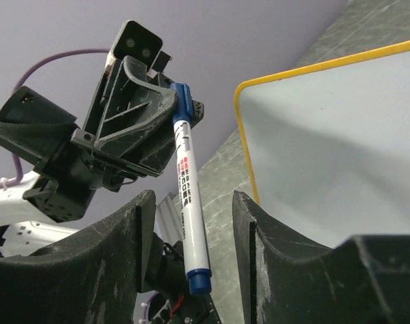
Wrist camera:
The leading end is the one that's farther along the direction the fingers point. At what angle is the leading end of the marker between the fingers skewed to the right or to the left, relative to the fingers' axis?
7° to the left.

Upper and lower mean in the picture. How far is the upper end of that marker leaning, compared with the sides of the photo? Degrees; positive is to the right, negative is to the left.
-6

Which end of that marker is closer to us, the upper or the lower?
The lower end.

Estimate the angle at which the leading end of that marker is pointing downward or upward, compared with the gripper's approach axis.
3° downward.

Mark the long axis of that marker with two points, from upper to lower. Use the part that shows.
column 179, row 82 and column 200, row 294

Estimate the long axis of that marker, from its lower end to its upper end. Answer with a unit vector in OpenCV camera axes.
x=-0.11, y=-0.73, z=0.67

